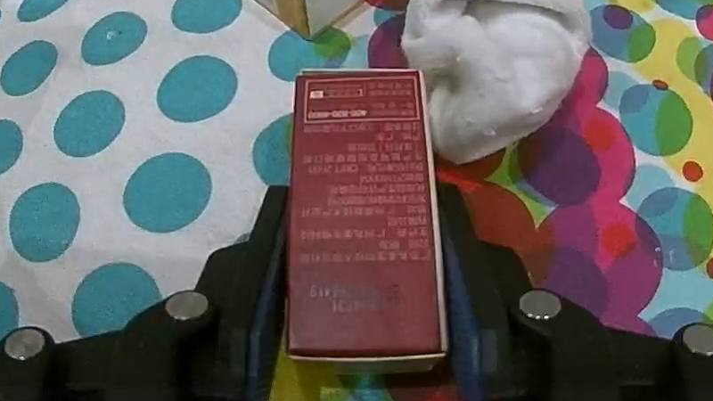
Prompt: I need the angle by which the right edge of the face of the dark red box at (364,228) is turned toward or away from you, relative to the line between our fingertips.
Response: 2 degrees toward me

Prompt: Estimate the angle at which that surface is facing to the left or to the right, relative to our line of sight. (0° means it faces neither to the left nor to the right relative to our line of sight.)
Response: 2 degrees to the left

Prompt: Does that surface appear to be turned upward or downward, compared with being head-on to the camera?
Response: Upward

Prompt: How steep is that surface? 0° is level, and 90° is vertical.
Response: 2 degrees

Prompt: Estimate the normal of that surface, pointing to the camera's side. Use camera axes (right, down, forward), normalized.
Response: (-0.04, -0.40, -0.92)

